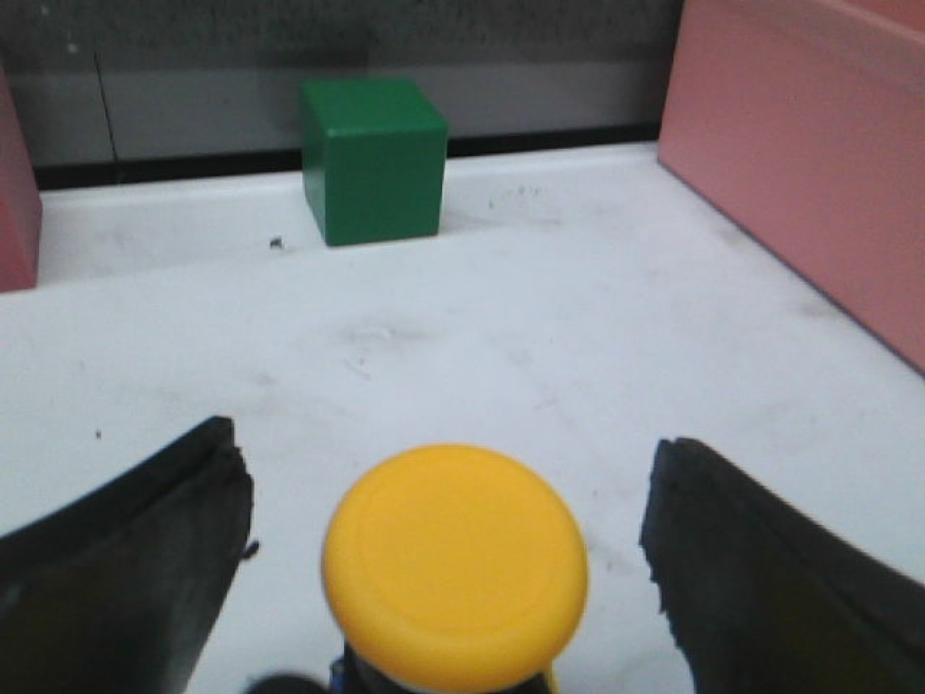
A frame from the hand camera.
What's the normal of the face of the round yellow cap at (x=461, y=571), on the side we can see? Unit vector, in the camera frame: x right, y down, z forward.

x=0.09, y=-0.71, z=-0.70

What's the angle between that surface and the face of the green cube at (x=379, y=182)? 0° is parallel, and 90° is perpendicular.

85°.

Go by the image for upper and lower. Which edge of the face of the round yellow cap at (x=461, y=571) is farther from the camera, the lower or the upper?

Upper.

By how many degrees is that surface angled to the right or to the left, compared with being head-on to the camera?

6° right.

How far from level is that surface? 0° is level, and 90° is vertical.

3°.

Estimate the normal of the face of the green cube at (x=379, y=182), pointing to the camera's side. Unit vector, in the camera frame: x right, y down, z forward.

x=0.34, y=0.62, z=-0.71

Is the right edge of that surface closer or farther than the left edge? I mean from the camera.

Farther.

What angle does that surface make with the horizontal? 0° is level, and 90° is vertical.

88°.

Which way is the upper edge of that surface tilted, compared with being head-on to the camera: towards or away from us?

Towards.

